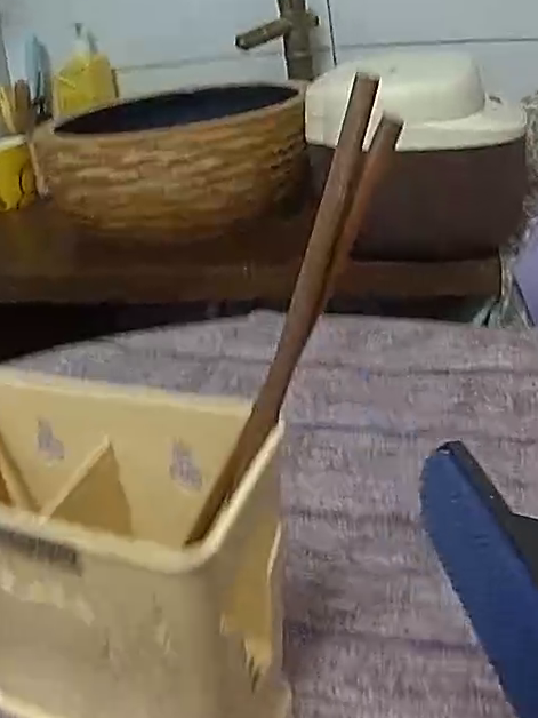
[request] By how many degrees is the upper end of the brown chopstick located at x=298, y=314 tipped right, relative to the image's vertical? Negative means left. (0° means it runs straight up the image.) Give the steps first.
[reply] Ends: upper x=377, y=76; lower x=208, y=548
Result: 20
